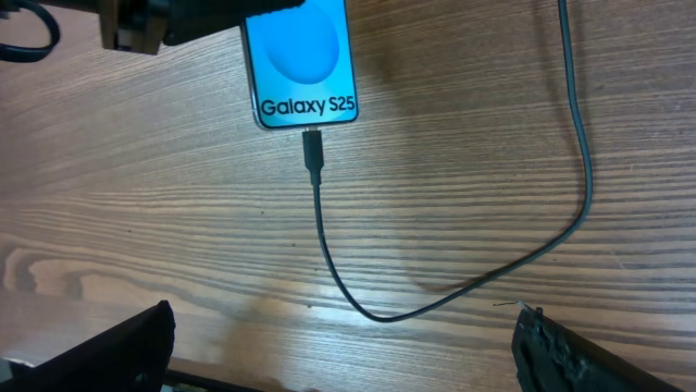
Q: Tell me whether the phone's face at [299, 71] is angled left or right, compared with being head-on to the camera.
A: right
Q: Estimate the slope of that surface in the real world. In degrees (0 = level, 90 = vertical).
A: 43°
